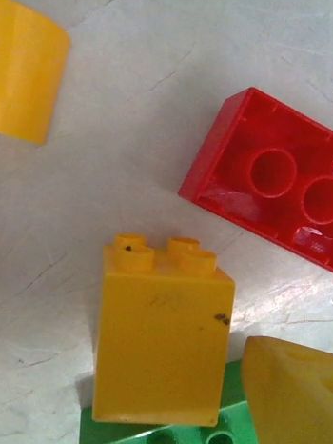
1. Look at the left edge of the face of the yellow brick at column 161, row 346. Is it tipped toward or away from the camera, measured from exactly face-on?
Toward the camera.
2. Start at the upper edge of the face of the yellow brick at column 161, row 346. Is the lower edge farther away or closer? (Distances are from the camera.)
Farther away.
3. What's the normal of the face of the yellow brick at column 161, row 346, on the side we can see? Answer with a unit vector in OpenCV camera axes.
(0.16, 0.13, -0.98)
